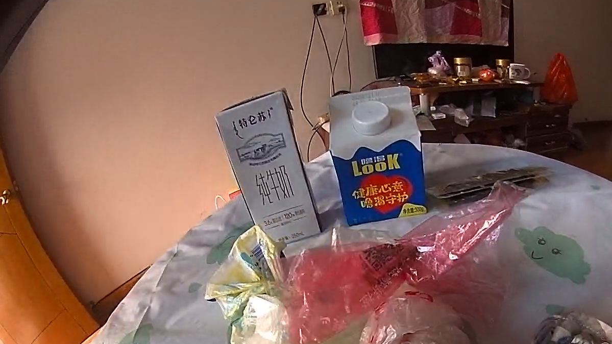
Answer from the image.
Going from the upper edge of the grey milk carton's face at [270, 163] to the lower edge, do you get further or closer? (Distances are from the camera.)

Further

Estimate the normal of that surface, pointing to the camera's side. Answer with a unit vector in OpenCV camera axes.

x=0.01, y=0.34, z=-0.94

